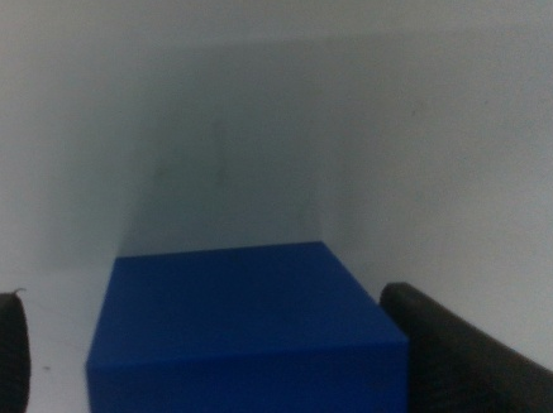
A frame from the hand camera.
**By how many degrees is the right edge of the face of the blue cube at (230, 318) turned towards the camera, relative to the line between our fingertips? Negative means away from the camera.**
1

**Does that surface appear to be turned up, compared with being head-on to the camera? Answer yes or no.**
Yes

